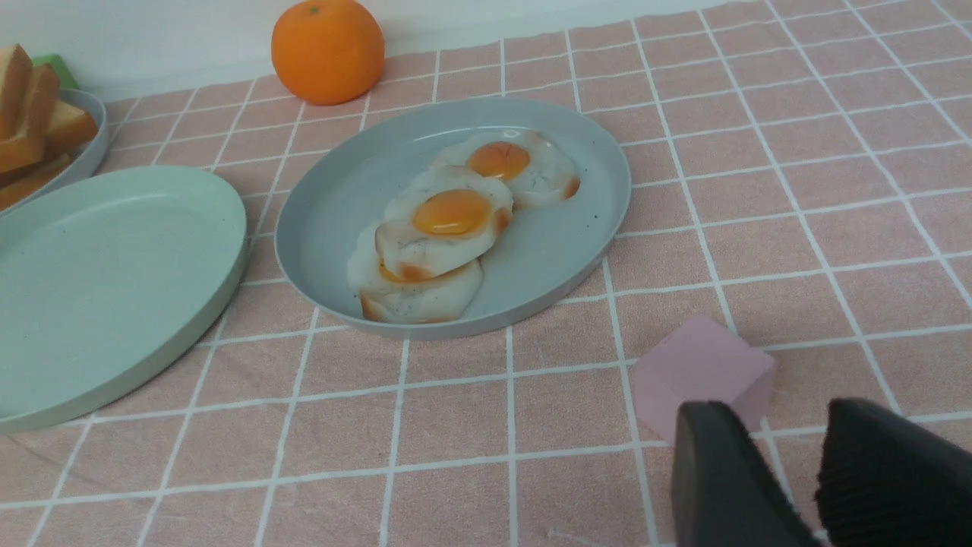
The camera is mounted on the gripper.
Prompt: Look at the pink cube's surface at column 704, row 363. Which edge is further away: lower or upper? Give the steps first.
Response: Normal (right, down, forward): x=-0.20, y=-0.69, z=-0.69
Result: Upper

